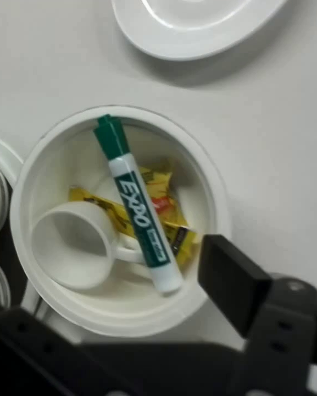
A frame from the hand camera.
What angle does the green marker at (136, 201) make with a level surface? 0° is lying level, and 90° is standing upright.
6 degrees
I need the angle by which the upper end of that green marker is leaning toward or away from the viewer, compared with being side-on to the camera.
3 degrees toward
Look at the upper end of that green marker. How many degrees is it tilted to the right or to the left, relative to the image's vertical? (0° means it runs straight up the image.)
22 degrees left
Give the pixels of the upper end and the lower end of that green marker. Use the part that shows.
(103, 116) and (172, 291)
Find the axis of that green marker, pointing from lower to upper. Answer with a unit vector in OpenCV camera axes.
x=-0.35, y=-0.93, z=-0.06
